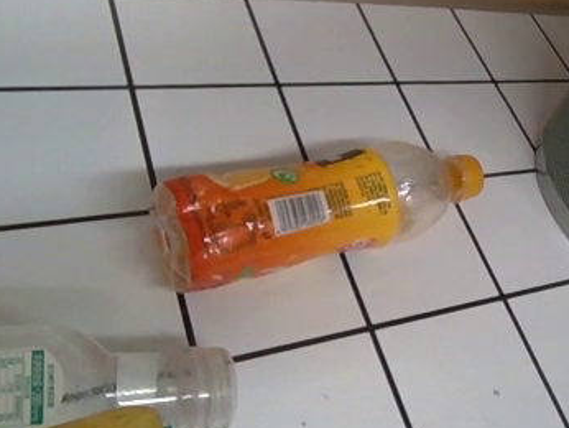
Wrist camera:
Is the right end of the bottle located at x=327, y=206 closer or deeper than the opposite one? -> Deeper
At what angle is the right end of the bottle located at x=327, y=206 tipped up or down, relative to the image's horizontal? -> Up by 14°
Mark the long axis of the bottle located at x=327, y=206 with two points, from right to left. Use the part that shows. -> x=481, y=168 and x=161, y=247
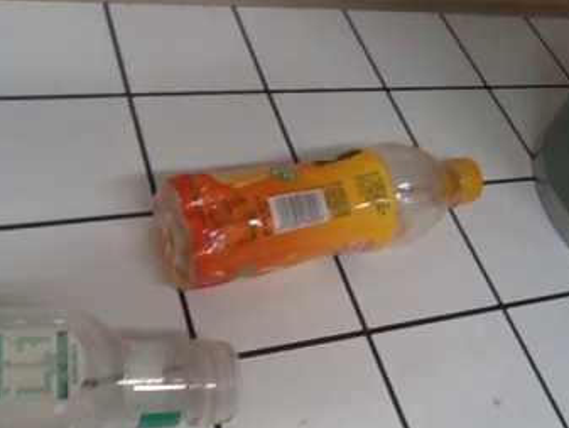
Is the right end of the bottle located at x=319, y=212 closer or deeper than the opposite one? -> Deeper
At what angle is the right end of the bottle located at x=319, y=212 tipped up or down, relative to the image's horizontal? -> Up by 12°
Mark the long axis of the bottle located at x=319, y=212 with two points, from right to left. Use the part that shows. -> x=482, y=179 and x=159, y=244
